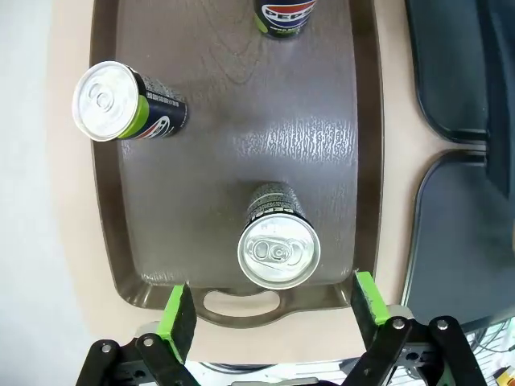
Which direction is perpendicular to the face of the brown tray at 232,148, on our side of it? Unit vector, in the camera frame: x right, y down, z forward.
(-0.03, 0.22, -0.98)
